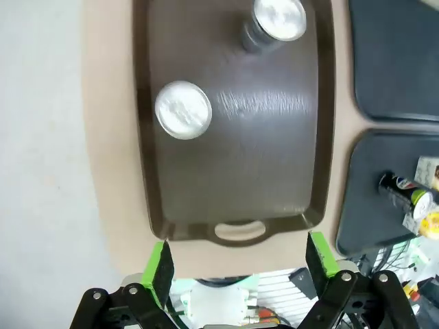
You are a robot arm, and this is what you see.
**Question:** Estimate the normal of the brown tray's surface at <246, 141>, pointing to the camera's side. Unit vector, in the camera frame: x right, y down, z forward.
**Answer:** x=0.09, y=0.30, z=-0.95

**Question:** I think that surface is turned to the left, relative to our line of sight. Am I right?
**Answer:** No

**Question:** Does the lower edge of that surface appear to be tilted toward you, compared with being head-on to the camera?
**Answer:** No

